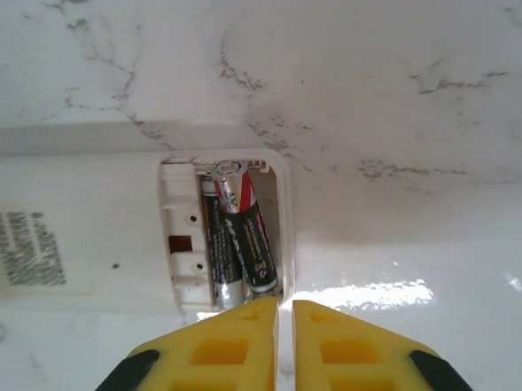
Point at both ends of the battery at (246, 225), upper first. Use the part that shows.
(226, 160) and (266, 291)
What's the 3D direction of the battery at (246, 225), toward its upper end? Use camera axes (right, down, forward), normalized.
x=-0.25, y=-0.90, z=-0.36
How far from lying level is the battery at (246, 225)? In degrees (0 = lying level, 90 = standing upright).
7 deg
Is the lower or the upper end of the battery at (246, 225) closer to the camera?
upper
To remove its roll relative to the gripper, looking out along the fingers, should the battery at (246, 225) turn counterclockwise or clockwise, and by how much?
turn it 13 deg clockwise
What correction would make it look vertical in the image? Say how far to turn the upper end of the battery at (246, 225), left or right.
turn it 17 deg right
